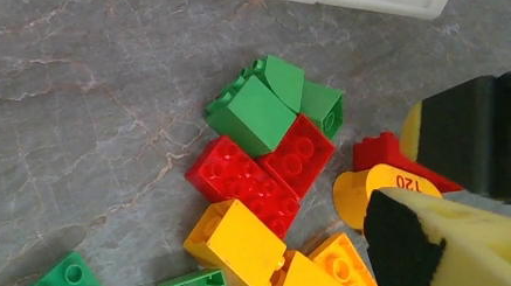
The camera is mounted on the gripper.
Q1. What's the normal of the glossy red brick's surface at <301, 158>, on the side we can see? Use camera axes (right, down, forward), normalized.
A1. (0.51, -0.12, -0.85)

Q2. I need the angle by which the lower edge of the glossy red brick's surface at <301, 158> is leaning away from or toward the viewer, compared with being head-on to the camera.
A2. toward the viewer by 7 degrees

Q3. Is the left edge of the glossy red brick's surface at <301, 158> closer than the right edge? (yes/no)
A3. yes

